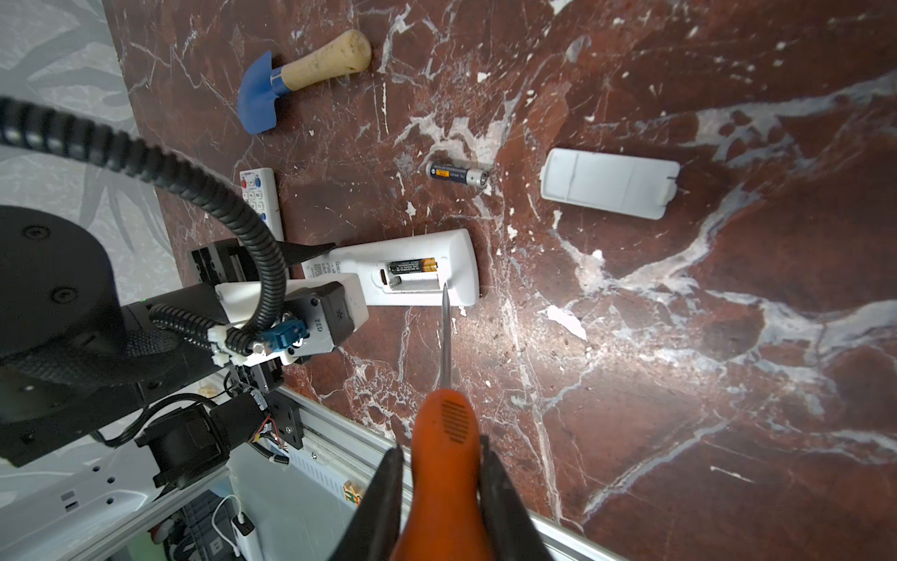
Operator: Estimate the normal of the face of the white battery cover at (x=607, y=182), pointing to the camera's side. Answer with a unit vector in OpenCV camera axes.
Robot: [-0.54, 0.28, -0.79]
